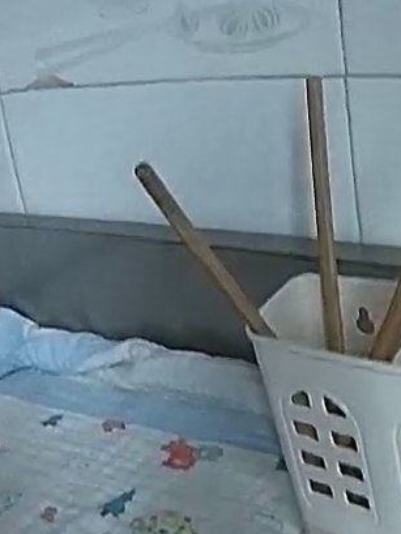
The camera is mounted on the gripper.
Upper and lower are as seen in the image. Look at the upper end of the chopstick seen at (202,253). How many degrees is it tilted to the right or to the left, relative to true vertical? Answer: To the left by 22°.
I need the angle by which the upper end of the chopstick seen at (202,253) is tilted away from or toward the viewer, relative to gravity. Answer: Toward the viewer by 8°.
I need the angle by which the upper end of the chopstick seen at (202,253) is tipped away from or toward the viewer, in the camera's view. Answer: Toward the viewer by 29°.
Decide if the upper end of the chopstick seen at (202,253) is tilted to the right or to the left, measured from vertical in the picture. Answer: To the left.
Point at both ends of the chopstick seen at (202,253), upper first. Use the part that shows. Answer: (138,164) and (269,340)
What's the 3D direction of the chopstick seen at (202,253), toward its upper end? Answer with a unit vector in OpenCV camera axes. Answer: (-0.54, -0.69, -0.48)
